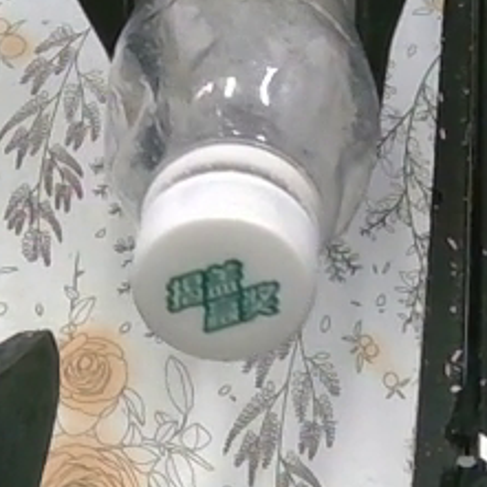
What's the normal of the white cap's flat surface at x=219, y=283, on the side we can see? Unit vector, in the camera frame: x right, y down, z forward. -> [-0.04, 0.55, -0.83]
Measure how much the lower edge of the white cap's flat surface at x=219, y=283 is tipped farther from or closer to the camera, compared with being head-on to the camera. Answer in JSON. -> {"direction": "farther", "degrees": 36}
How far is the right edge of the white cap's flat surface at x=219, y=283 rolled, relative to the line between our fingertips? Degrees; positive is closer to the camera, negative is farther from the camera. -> 0
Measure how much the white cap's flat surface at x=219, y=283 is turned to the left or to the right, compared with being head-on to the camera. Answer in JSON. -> {"direction": "left", "degrees": 5}
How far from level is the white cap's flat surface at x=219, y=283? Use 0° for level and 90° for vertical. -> 61 degrees.
